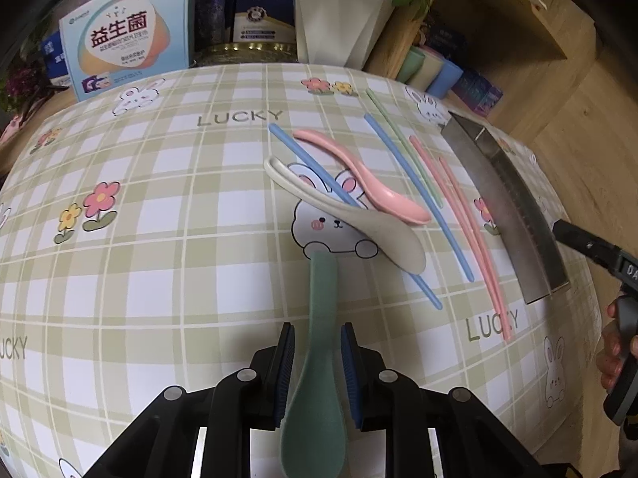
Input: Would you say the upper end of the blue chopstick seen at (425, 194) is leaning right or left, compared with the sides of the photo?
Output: left
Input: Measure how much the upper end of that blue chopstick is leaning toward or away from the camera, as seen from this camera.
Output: 24° away
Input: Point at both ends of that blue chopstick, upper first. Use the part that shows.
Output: (365, 114) and (472, 282)
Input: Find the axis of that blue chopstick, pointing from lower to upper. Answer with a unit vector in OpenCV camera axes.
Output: x=-0.36, y=-0.85, z=0.39
